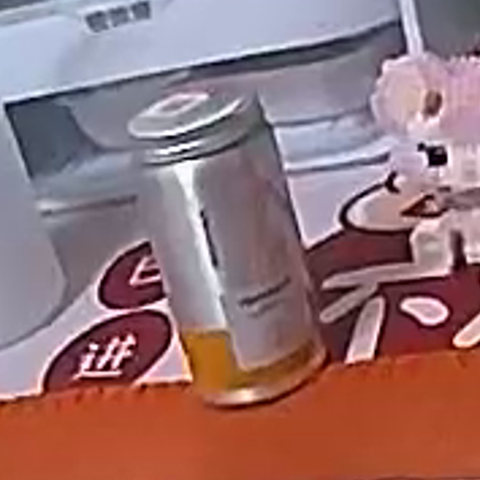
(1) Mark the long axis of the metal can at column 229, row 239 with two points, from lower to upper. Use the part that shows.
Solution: column 273, row 395 and column 187, row 83
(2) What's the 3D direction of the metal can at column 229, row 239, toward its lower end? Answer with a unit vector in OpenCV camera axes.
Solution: (0.27, 0.91, 0.33)
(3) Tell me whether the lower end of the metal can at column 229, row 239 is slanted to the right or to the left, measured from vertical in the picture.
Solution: to the right
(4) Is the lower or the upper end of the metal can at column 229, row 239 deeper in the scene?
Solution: the lower end
